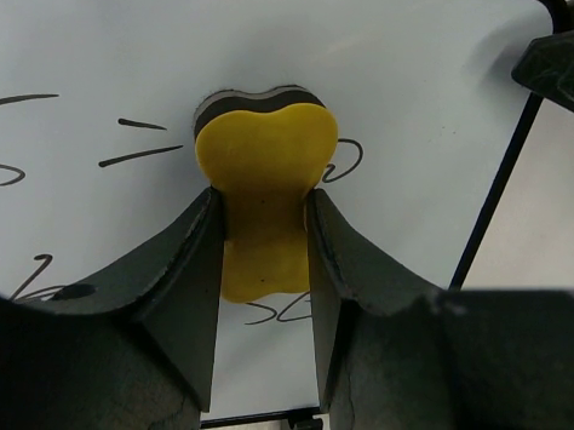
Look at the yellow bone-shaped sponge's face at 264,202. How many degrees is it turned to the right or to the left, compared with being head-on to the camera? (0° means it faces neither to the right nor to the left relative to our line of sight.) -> 9° right
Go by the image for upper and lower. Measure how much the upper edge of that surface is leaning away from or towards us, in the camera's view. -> 36° towards
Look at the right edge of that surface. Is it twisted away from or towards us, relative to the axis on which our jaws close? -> Away
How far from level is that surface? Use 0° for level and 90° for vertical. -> 37°
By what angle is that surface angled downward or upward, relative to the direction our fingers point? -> 21° up
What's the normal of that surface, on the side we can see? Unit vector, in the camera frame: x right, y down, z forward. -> [0.17, 0.61, -0.78]
